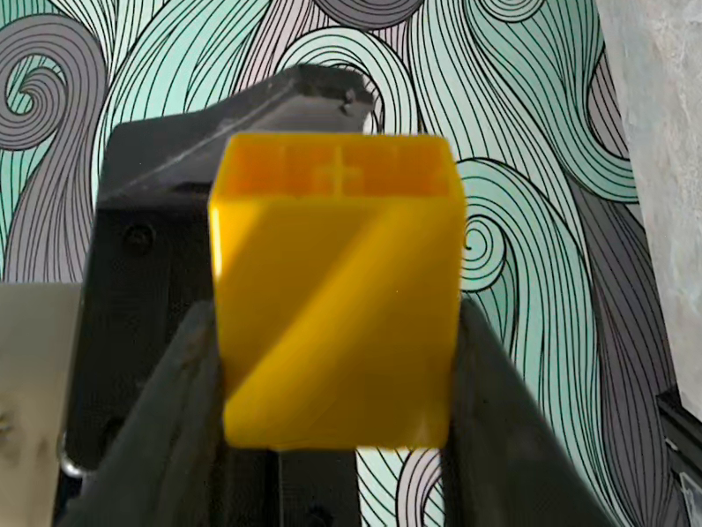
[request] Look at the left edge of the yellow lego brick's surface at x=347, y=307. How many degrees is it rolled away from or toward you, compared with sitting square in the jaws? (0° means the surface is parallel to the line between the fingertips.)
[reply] 4 degrees away
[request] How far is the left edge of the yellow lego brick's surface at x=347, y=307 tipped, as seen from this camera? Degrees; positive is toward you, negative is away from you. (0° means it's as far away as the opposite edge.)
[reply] -2
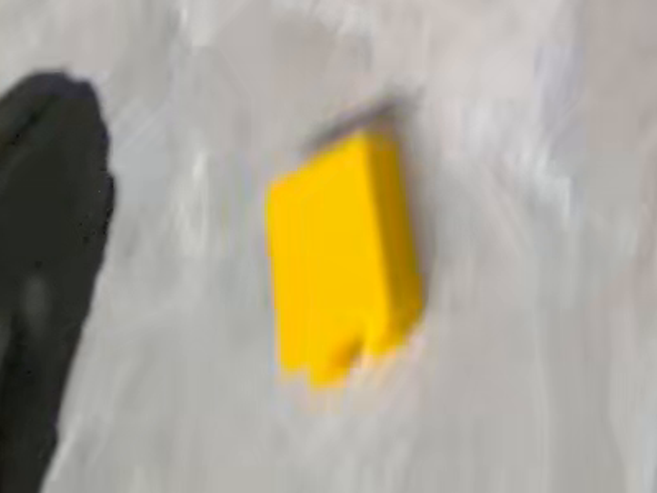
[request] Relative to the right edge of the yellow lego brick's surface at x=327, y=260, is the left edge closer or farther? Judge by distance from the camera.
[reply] Farther
